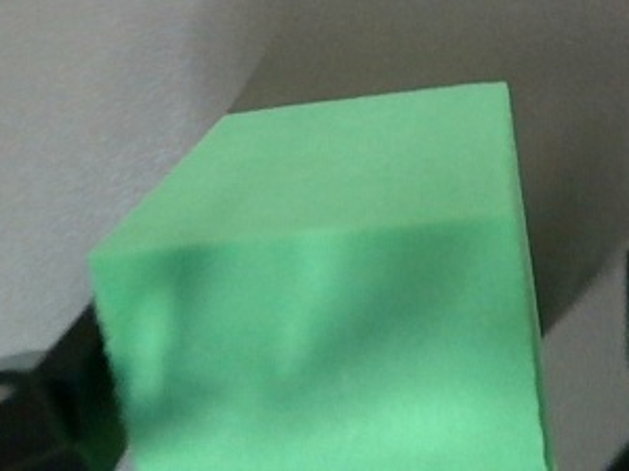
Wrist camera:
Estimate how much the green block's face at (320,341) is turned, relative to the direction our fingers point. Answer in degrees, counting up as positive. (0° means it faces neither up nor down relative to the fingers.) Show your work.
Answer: Normal (right, down, forward): (-0.19, 0.43, -0.88)
Fingers: (0.15, -0.42, 0.90)
Result: -1
